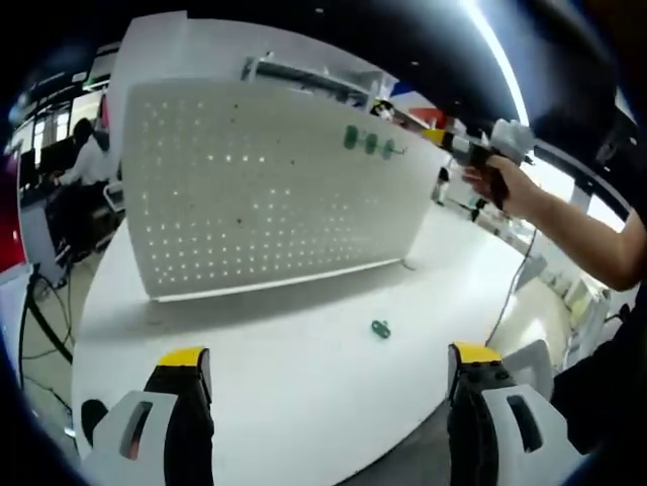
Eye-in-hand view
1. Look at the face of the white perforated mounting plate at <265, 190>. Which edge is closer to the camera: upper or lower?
Upper.
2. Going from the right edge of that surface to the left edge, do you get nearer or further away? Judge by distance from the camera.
Nearer.
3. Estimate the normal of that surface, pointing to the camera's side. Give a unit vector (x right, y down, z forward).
[0.50, 0.50, -0.71]
